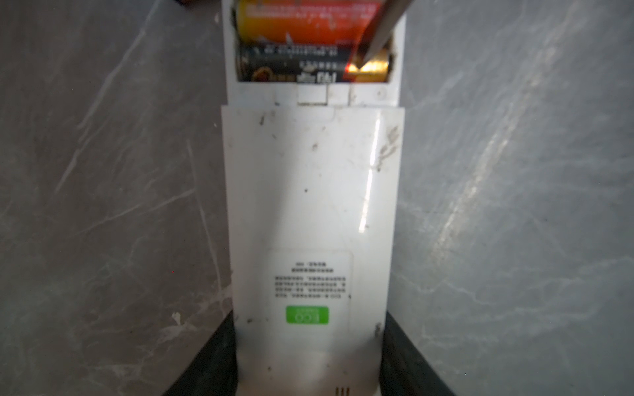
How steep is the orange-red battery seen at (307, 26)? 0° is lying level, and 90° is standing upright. 10°
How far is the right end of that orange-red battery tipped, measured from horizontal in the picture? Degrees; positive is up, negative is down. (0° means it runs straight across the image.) 0
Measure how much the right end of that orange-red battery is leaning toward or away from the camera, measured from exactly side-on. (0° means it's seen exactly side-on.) 3° toward the camera
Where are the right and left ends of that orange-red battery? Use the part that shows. (378, 26) and (235, 25)
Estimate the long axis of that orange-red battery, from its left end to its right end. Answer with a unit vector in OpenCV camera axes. x=1.00, y=0.03, z=0.00
